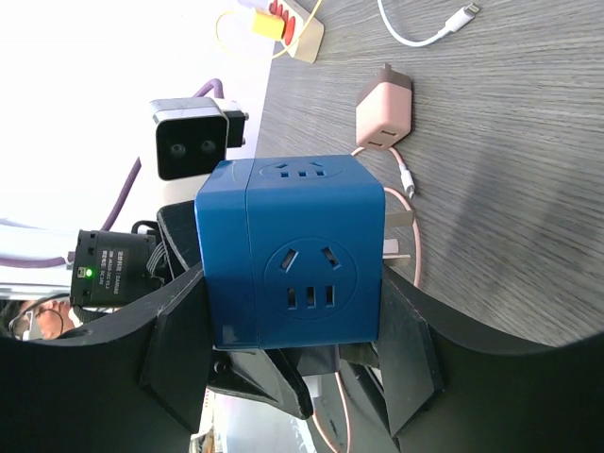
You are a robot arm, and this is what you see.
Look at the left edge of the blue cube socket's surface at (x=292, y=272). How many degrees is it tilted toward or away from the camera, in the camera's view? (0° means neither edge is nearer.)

2° toward

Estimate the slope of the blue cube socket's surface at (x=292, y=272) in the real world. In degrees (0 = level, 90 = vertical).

76°

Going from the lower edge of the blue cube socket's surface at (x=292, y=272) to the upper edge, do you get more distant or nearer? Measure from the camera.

nearer

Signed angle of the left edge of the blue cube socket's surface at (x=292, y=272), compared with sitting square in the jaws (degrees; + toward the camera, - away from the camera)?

4

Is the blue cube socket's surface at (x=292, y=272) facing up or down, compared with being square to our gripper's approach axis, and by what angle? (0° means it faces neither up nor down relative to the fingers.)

31° up

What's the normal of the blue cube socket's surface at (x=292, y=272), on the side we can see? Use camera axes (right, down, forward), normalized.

(0.06, 0.33, -0.94)

